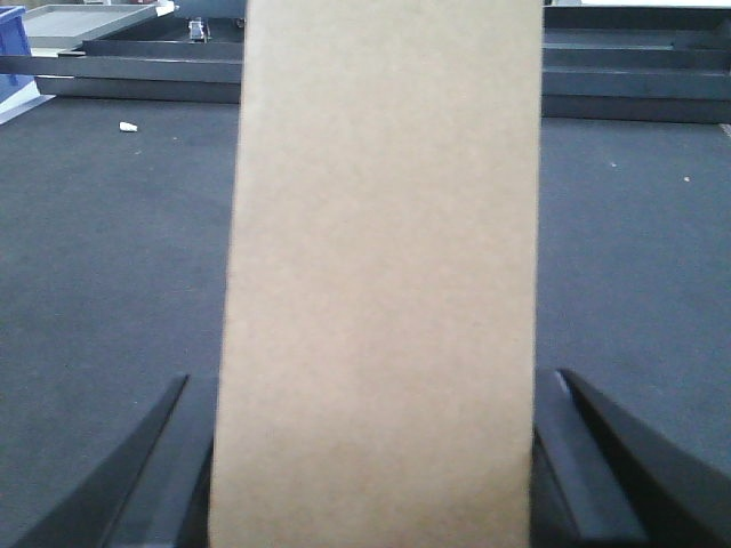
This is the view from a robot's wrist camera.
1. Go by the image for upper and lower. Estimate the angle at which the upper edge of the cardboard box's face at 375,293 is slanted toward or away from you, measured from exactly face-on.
1° away
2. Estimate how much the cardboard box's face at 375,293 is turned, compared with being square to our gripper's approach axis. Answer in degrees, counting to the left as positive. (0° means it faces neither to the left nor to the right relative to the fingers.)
1
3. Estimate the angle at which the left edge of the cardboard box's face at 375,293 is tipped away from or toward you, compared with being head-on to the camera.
1° toward
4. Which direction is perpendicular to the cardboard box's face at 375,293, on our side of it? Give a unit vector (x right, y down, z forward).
x=0.00, y=-0.06, z=-1.00
